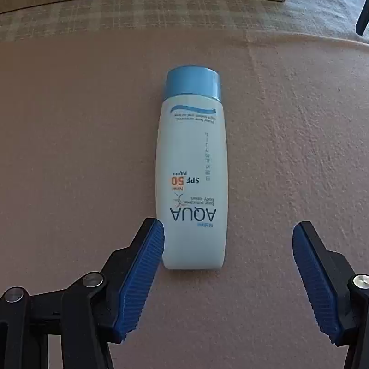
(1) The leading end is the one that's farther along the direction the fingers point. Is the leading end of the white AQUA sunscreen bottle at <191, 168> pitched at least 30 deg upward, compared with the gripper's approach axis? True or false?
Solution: True
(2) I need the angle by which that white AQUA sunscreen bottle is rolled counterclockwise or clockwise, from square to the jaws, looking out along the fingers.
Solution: Counterclockwise by 4 deg
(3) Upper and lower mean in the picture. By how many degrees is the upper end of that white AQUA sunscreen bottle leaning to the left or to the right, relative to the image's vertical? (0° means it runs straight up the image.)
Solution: 0 deg
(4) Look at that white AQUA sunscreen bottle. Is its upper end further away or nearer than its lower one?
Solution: Further away
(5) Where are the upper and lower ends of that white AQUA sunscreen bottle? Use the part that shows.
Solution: <192, 65> and <193, 270>
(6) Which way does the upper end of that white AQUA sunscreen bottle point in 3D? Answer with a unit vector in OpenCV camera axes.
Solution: [0.00, -0.96, 0.26]
